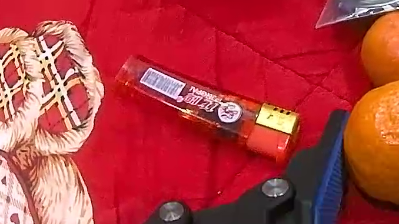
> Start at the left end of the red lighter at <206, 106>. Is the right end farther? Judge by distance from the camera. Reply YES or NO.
NO
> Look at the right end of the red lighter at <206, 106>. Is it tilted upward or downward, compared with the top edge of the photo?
Down
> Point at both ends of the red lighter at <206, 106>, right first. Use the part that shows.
<296, 141> and <121, 65>
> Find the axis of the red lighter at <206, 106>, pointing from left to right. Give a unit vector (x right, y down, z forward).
(0.83, 0.33, -0.45)
